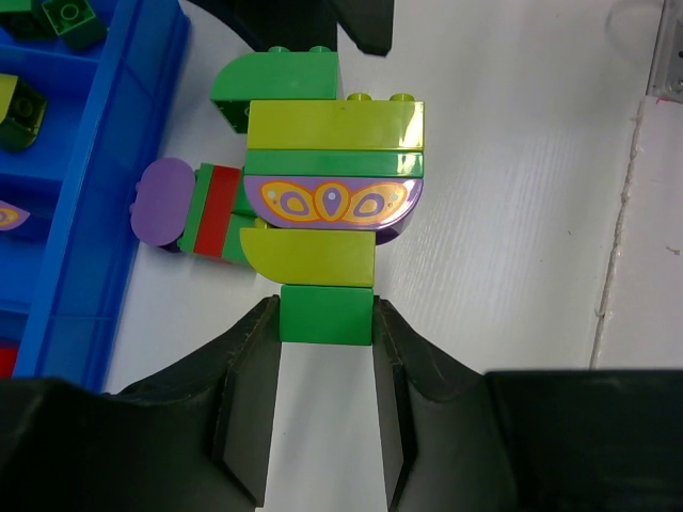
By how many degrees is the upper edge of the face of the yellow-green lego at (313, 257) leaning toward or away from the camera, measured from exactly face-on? Away by 7 degrees
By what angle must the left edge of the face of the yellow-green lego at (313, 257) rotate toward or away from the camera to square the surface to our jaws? Turn it toward the camera by 5 degrees
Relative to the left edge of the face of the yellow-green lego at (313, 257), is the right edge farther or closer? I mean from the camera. Closer
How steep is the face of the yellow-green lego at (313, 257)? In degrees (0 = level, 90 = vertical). 6 degrees
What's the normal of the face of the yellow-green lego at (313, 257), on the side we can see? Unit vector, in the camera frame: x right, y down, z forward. [-0.10, -0.13, -0.99]
